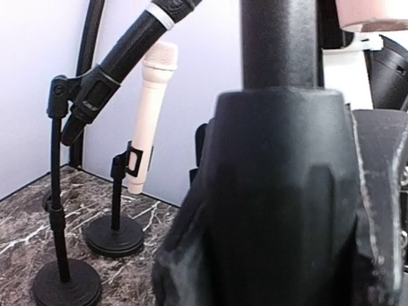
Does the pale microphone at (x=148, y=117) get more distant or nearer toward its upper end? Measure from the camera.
nearer
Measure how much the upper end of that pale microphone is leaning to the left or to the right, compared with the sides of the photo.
to the right by 11 degrees
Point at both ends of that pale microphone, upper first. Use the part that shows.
(x=165, y=42) and (x=136, y=193)
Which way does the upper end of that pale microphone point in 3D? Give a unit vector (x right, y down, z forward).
(0.23, -0.90, -0.37)
